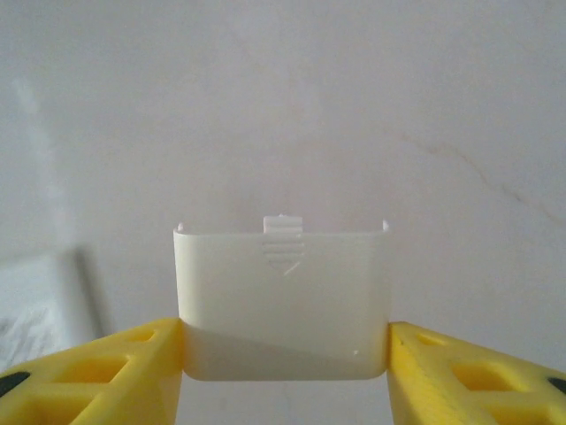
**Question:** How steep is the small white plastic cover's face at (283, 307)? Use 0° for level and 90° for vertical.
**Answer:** 9 degrees

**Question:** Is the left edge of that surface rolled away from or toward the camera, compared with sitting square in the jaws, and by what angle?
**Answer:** 0 degrees

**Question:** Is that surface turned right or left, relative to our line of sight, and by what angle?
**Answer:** 0 degrees

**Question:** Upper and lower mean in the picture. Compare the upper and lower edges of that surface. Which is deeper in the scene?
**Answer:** Lower

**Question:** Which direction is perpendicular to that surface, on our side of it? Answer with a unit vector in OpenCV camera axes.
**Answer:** [-0.01, 0.11, -0.99]

